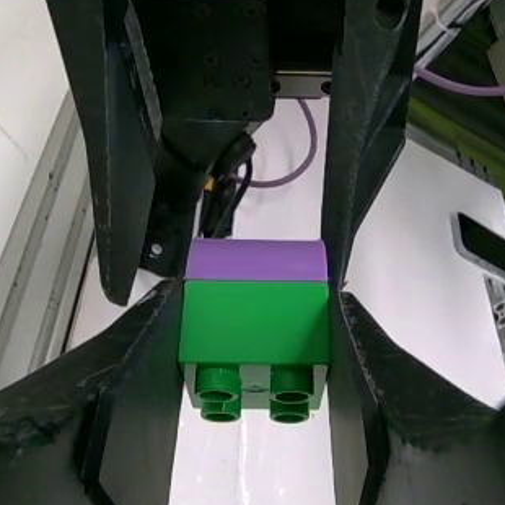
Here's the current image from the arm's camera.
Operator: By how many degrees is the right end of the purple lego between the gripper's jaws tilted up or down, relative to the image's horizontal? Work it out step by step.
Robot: Ends: right column 326, row 262; left column 186, row 261
Result: 0 degrees.
